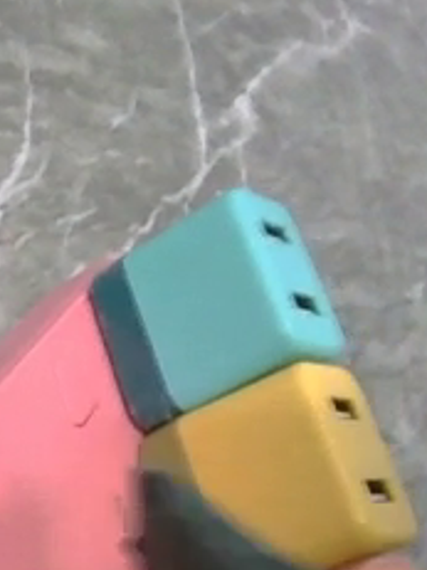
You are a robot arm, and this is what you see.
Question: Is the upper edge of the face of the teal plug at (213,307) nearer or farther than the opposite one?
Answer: farther

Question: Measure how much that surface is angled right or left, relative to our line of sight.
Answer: left by 29 deg

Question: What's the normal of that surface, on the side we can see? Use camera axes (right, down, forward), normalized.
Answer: [-0.48, -0.19, -0.85]

